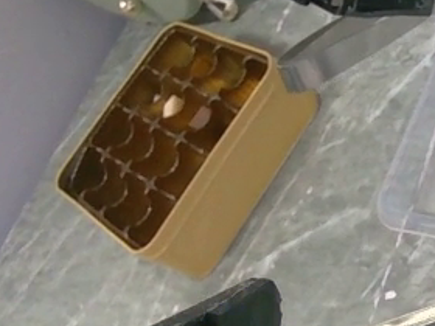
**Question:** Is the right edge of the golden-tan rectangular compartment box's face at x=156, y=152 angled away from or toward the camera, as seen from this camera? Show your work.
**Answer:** Normal (right, down, forward): (-0.68, -0.46, -0.57)
Result: toward

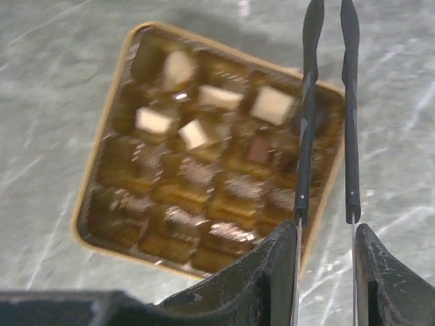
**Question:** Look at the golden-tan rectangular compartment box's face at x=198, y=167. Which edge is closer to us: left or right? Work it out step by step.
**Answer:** Normal (right, down, forward): (-0.18, 0.01, -0.98)
Result: right

